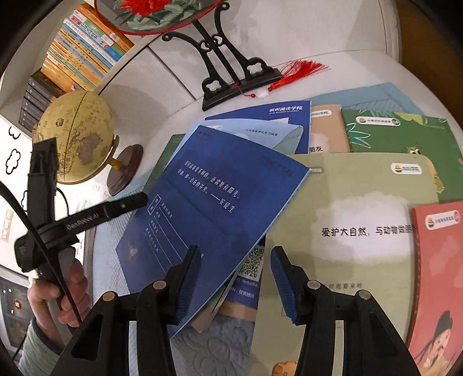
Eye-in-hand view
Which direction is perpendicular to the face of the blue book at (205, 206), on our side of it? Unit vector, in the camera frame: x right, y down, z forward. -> [-0.48, -0.42, -0.77]
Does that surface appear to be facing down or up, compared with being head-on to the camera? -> Up.
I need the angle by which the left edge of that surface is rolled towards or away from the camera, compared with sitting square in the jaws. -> Away by 29 degrees.
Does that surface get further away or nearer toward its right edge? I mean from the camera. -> Nearer.
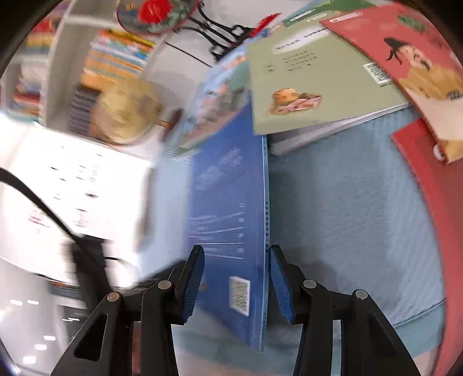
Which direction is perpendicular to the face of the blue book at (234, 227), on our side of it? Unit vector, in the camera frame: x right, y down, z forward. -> [-0.82, -0.21, -0.53]
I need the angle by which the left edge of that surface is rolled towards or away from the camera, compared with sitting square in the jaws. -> Away by 55 degrees.
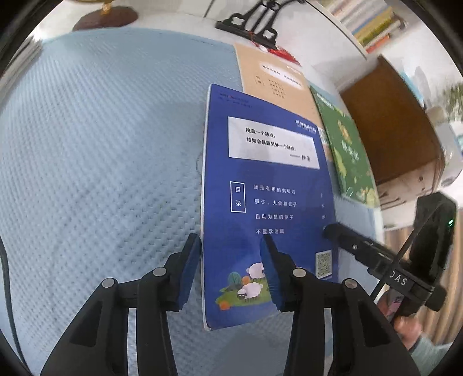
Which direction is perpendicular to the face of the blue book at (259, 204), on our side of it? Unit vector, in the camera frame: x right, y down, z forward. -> [0.38, -0.30, -0.88]
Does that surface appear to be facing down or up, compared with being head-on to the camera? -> Up.
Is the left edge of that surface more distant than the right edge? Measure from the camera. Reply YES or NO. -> NO
